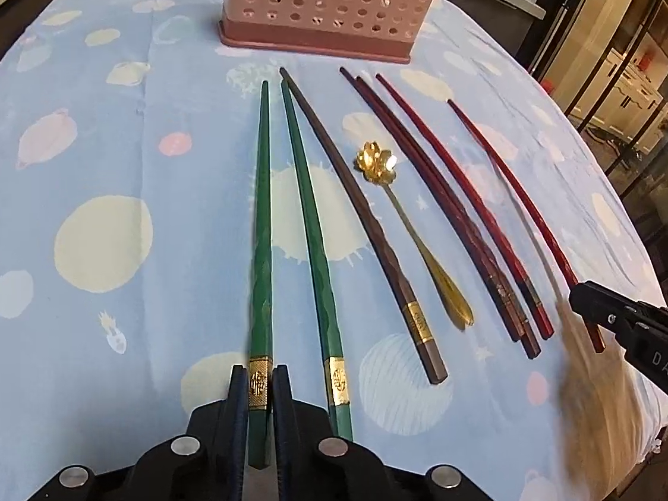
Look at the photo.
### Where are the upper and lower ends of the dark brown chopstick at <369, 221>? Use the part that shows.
<280, 68> and <439, 382>

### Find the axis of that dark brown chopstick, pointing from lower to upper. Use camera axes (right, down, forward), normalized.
(-0.36, -0.83, 0.42)

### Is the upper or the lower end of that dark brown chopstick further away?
The upper end.

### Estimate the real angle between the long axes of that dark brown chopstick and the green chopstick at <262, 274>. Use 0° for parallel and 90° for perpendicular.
17°.

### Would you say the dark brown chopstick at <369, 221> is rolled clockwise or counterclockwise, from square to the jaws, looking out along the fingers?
Counterclockwise.

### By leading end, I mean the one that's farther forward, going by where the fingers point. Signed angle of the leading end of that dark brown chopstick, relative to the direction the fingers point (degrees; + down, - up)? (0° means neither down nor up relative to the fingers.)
-49

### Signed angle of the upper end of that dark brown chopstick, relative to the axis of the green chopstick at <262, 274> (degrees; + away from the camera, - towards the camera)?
-11

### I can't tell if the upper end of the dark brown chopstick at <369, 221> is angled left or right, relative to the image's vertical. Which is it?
Left.

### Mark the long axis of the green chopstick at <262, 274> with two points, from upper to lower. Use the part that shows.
<264, 81> and <259, 468>

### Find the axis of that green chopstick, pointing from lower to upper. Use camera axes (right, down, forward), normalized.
(-0.09, -0.82, 0.56)

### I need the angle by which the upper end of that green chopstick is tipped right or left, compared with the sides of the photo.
Right by 1°.

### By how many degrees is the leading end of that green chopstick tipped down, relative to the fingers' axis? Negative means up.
-45

